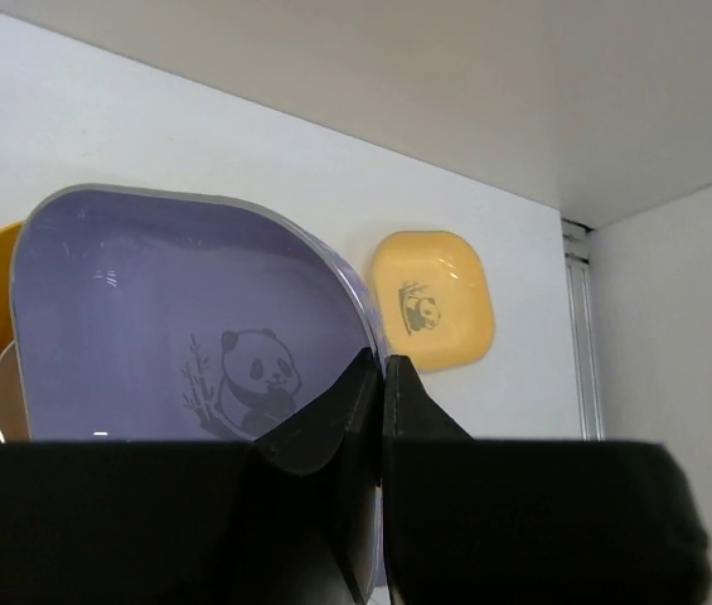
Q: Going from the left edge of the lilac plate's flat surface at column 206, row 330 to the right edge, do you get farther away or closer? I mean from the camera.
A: closer
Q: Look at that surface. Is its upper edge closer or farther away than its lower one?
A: closer
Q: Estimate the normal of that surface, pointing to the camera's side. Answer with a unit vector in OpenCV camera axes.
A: x=-0.26, y=0.18, z=-0.95
